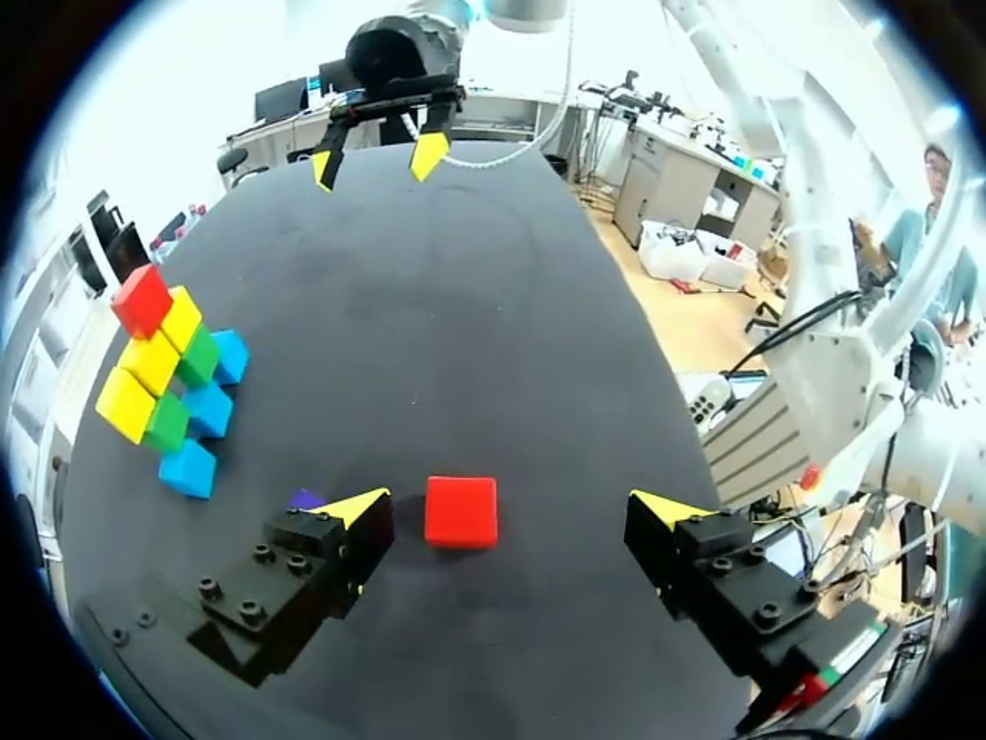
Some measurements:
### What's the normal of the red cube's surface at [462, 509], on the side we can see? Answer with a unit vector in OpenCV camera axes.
(0.06, -0.58, -0.82)

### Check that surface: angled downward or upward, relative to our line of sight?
Up

